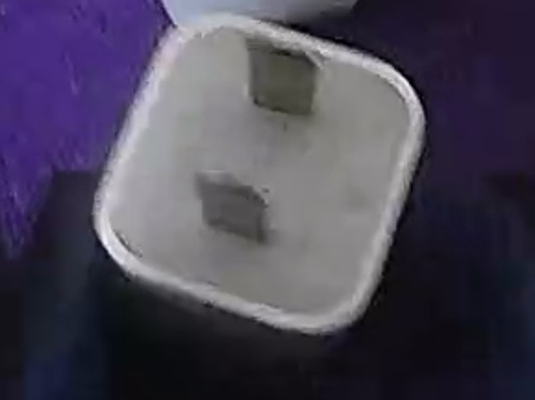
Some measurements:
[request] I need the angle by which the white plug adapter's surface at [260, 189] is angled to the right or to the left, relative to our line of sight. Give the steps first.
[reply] Normal (right, down, forward): [0.06, -0.22, -0.97]
Result: 3 degrees to the right
